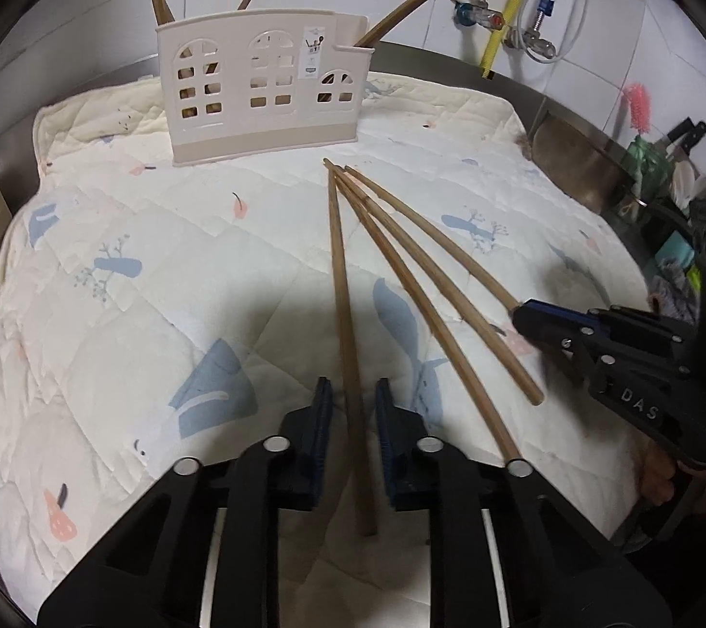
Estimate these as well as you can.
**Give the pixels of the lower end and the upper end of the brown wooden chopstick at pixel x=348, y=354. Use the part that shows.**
x=368, y=535 and x=330, y=171

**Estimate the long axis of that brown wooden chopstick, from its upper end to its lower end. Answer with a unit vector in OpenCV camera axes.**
[0.10, 0.83, -0.54]

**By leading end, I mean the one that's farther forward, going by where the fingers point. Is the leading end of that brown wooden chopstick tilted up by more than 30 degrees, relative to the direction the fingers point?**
yes

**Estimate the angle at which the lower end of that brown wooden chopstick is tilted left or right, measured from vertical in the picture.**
6 degrees right

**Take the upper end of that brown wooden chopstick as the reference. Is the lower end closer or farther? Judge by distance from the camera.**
closer

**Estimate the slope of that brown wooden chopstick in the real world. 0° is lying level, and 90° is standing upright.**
1 degree

